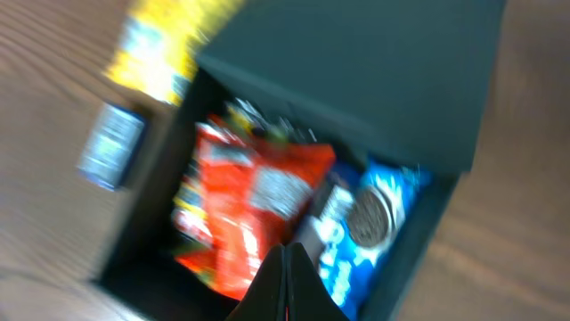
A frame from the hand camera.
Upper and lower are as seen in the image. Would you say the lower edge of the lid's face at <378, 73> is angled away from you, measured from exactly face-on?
No.
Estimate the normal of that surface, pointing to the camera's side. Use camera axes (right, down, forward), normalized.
[0.06, -0.47, -0.88]
